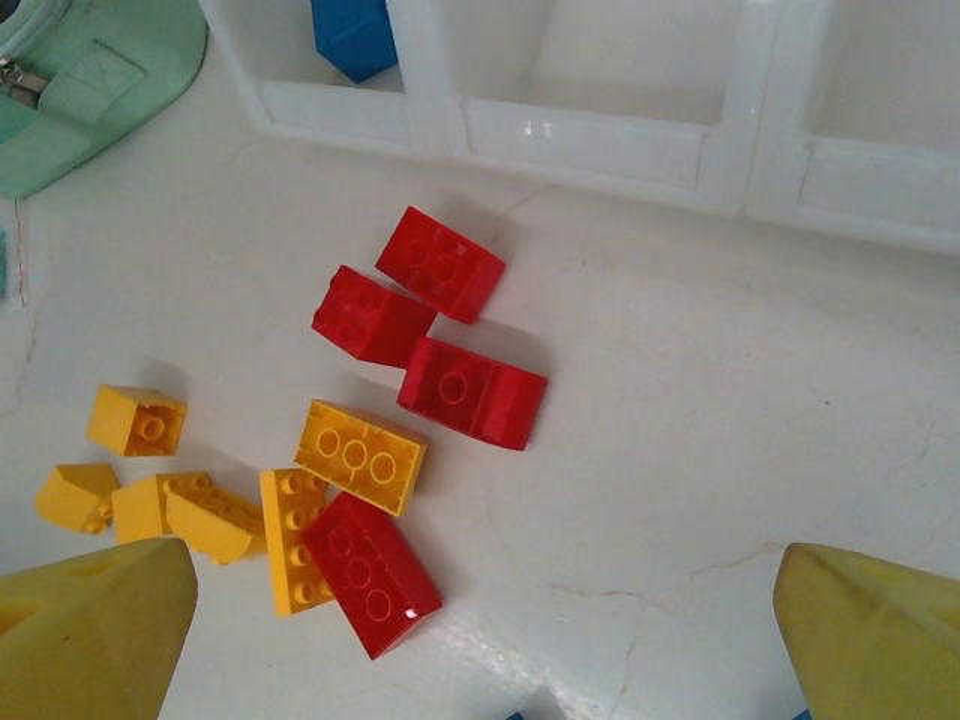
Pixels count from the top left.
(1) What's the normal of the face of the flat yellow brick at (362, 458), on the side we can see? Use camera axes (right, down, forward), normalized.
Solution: [-0.44, -0.17, -0.88]
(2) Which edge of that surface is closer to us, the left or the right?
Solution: right
